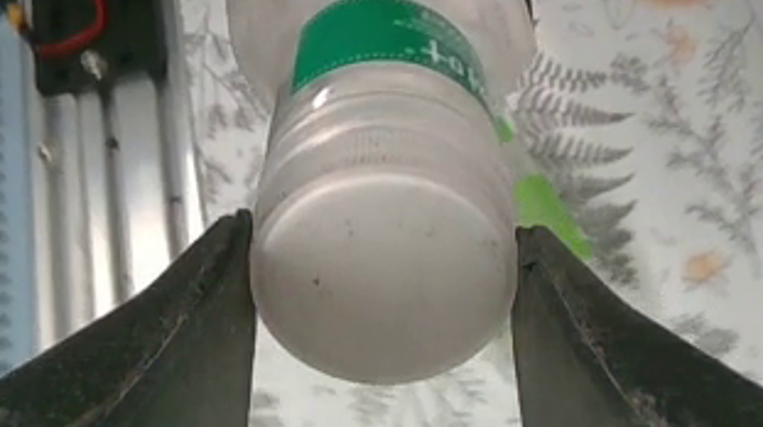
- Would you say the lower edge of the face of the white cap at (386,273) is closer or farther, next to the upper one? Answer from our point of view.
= Farther.
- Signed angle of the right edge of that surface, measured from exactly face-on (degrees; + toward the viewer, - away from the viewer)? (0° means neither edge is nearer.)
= 0
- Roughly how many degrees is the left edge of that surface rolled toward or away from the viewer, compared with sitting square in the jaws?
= 1 degree toward the viewer.
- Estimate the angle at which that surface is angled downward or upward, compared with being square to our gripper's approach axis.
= 26 degrees upward.
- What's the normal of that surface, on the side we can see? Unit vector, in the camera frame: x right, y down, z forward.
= x=0.00, y=0.49, z=-0.87
